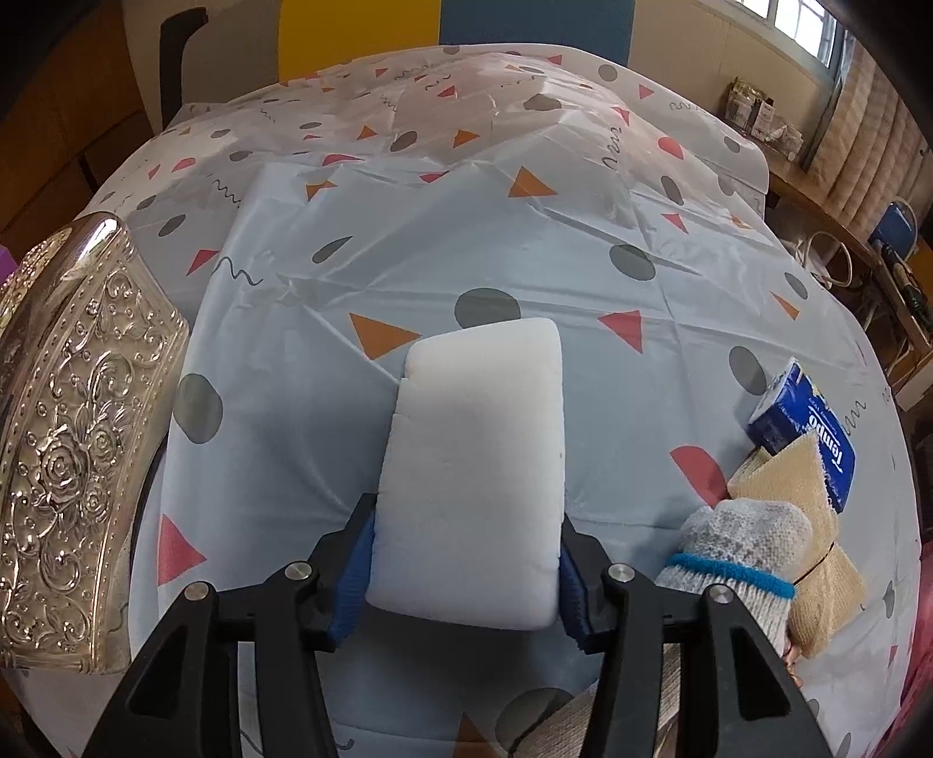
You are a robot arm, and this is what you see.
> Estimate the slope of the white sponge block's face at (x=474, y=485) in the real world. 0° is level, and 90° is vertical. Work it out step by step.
Normal (right, down, forward): [-0.33, -0.53, -0.78]
Up: [0.04, -0.51, -0.86]
Result: 22°
